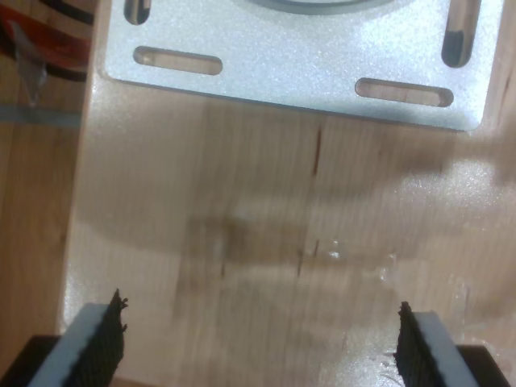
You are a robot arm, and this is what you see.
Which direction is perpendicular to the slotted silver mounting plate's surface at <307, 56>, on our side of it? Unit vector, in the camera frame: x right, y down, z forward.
x=-0.11, y=0.12, z=-0.99
